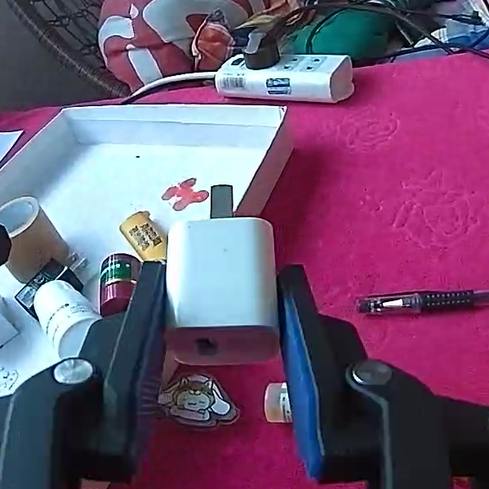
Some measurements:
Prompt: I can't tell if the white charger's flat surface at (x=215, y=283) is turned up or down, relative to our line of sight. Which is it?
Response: up

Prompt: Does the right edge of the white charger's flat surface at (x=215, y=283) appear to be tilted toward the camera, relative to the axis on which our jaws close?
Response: yes

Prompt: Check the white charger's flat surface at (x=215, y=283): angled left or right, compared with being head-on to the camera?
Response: left

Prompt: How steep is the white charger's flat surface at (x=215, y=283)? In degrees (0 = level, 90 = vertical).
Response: 13°

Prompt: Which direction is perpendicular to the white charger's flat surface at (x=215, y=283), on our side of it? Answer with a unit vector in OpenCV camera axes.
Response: (-0.13, -0.54, -0.83)

